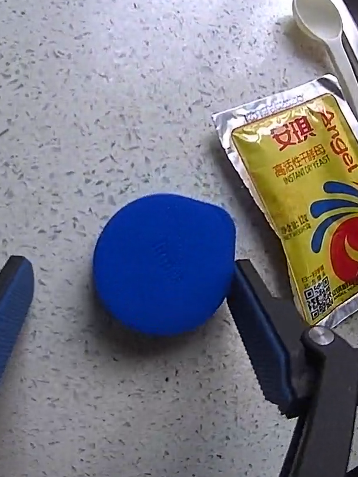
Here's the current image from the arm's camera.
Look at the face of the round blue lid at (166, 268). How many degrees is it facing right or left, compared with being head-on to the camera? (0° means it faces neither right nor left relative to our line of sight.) 8° right.
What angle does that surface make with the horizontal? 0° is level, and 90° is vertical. 4°.
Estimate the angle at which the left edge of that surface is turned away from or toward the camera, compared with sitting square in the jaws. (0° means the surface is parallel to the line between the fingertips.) 1° toward the camera.
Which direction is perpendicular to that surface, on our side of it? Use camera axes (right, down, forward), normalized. (0.17, -0.03, -0.99)
